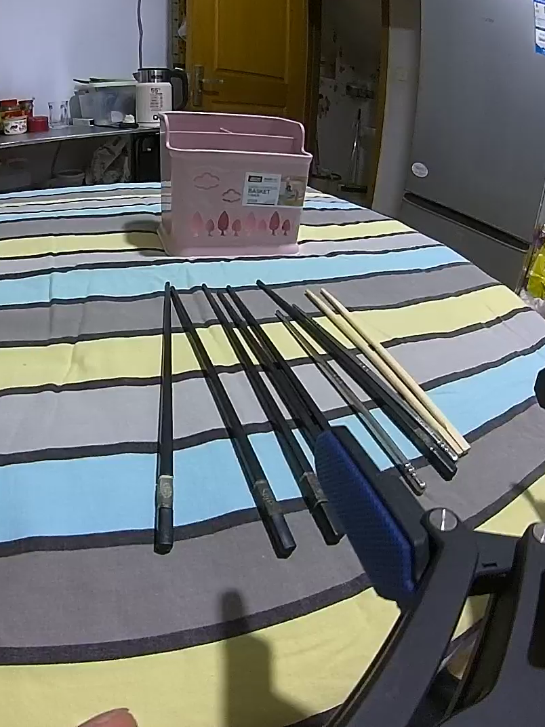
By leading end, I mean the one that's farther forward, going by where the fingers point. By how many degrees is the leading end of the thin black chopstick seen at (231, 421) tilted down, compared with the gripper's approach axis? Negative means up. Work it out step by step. Ends: upper (170, 286); lower (288, 556)
Axis, lower to upper (right, down, forward): x=-0.39, y=-0.60, z=0.70
Fingers: x=-0.29, y=-0.38, z=0.88
Result: -15
